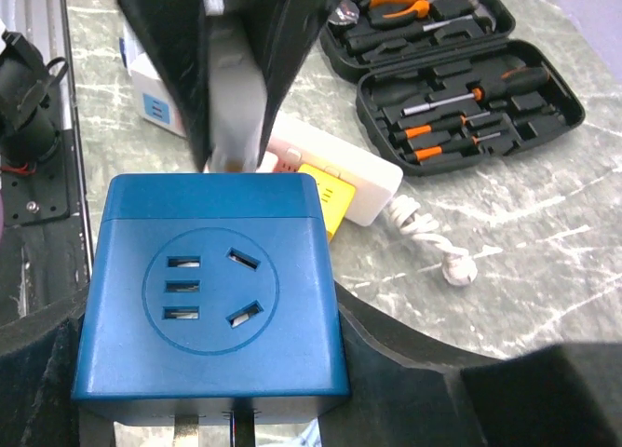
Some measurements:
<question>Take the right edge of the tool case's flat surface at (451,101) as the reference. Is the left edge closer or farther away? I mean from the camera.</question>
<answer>closer</answer>
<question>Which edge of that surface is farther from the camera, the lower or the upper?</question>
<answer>the upper edge</answer>
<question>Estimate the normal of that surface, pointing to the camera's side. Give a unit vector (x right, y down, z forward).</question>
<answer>x=0.20, y=-0.40, z=-0.90</answer>
